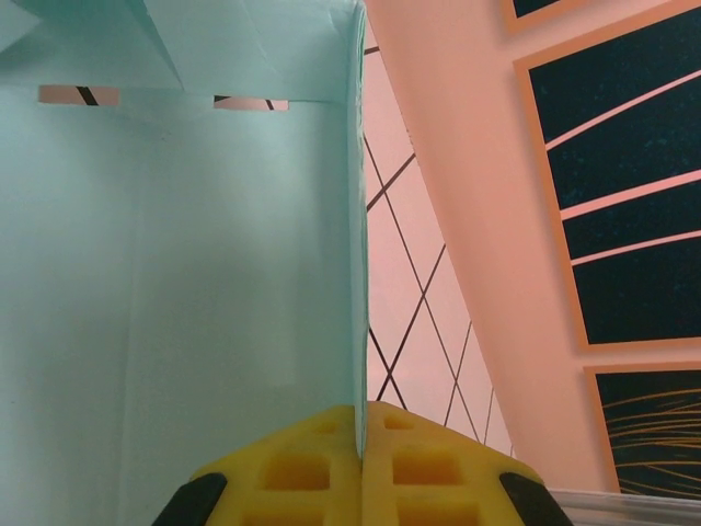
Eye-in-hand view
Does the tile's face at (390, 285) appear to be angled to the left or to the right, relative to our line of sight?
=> to the right
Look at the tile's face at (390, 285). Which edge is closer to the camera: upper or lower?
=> the lower edge
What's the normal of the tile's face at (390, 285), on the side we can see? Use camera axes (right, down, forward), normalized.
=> [0.86, -0.17, -0.49]
